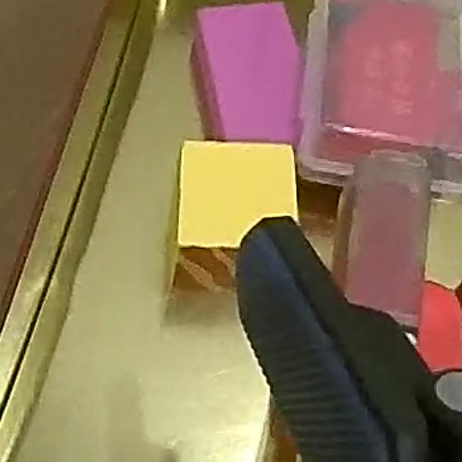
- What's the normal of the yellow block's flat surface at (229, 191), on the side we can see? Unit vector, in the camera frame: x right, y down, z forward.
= (0.14, -0.43, -0.89)
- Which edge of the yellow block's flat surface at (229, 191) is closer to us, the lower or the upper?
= The lower edge.
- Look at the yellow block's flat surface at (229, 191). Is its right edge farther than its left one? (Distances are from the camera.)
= Yes.
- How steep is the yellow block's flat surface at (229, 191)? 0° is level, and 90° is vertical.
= 5 deg.
